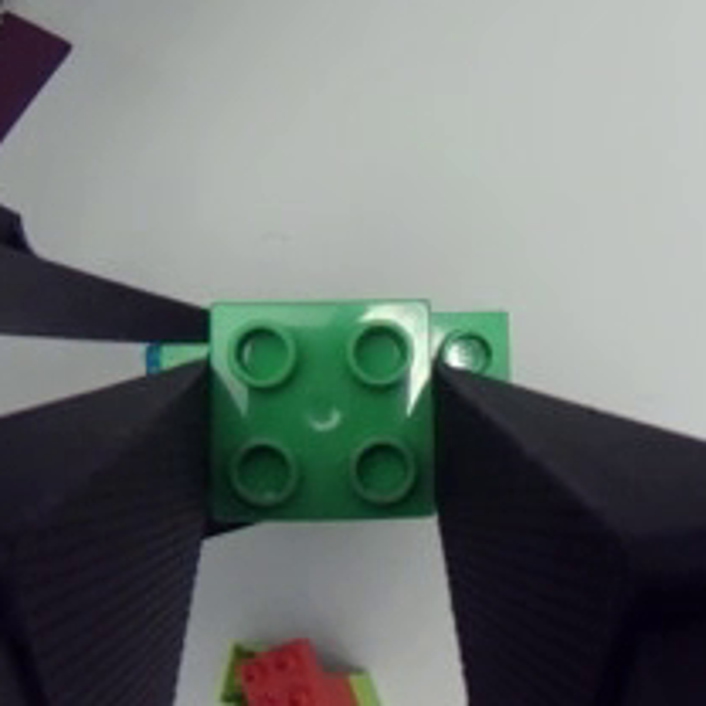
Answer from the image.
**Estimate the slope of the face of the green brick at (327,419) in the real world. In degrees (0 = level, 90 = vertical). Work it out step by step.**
Normal (right, down, forward): x=0.03, y=0.05, z=-1.00
Up: x=-0.49, y=-0.34, z=-0.80
Result: 40°

